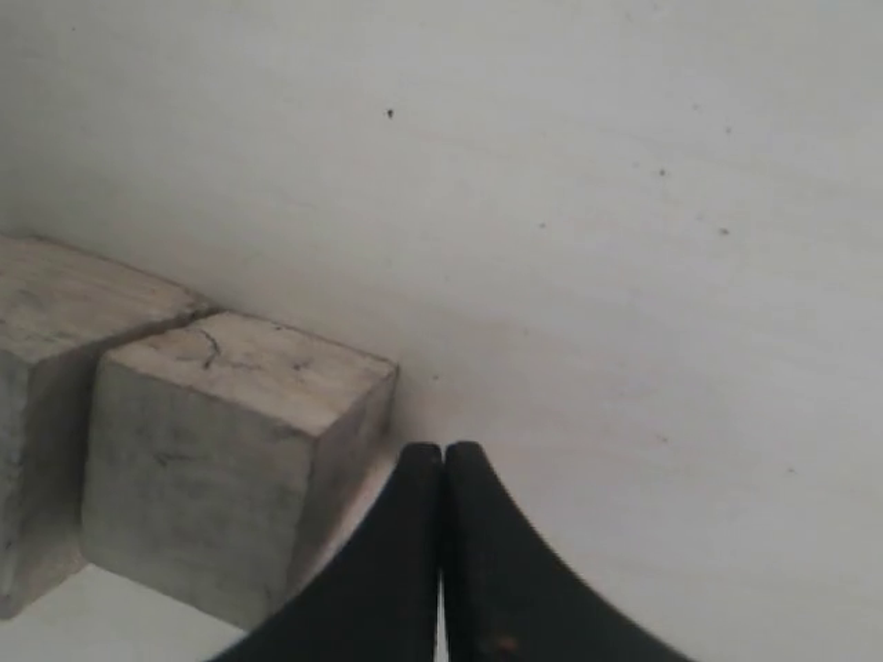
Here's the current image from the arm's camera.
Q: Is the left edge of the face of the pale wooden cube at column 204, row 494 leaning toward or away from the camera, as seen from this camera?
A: Away.
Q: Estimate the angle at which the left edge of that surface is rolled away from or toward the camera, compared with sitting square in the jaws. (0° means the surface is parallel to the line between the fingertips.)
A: 17 degrees away.
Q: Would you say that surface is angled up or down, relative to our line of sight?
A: Down.
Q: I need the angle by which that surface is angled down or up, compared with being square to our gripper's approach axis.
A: 10 degrees up.
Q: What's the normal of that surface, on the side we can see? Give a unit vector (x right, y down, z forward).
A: [-0.27, 0.21, -0.94]
